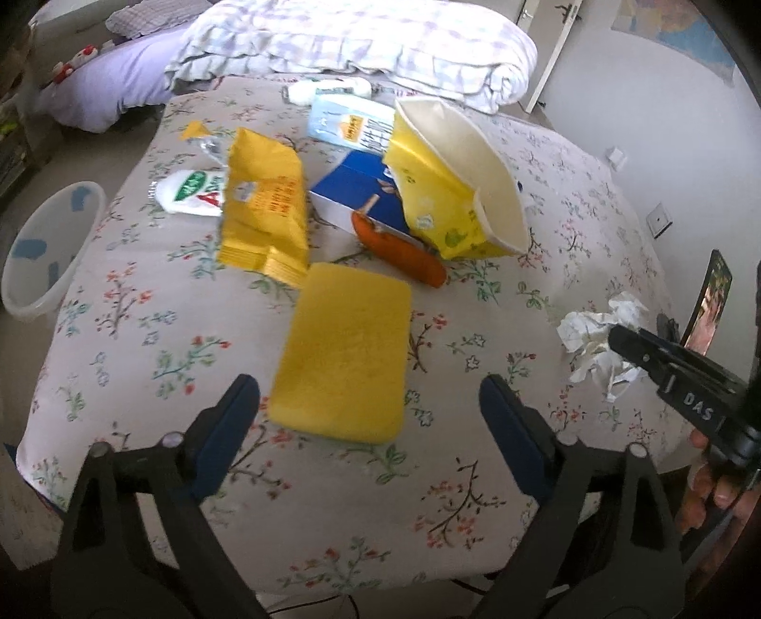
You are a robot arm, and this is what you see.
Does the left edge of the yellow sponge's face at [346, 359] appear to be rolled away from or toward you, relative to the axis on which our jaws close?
toward me
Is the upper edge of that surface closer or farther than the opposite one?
farther
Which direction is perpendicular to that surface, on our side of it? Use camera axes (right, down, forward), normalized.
[0.23, -0.47, -0.85]
